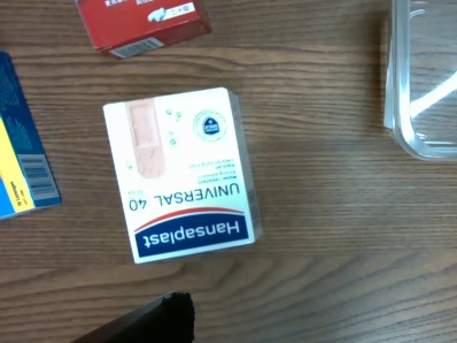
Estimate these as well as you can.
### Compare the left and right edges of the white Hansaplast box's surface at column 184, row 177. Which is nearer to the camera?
The right edge

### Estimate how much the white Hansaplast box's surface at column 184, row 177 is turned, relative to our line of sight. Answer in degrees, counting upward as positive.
-3

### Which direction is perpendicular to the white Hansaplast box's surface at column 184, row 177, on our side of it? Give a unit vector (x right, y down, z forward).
x=-0.24, y=0.03, z=-0.97

